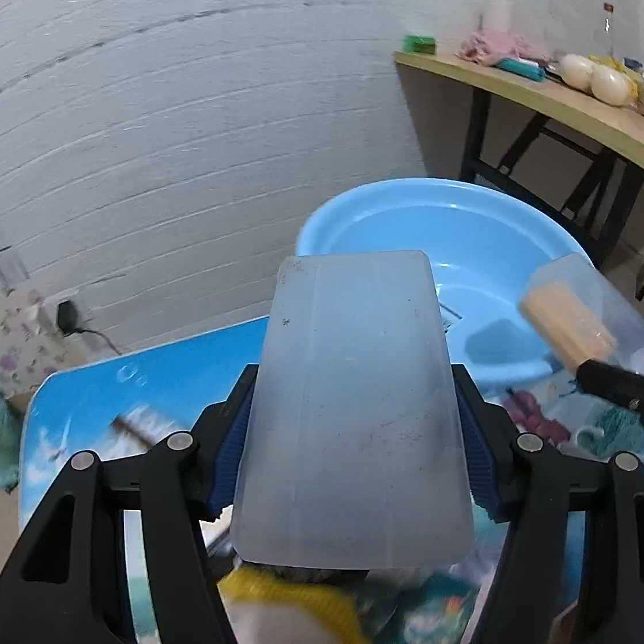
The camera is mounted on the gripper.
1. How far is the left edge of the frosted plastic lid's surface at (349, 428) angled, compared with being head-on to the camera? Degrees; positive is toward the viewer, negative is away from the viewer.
-3
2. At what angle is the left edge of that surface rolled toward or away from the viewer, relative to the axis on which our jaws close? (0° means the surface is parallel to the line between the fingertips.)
3 deg away from the viewer
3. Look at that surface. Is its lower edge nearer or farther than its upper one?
nearer
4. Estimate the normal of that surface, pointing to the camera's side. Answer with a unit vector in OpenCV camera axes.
(-0.11, -0.61, -0.78)
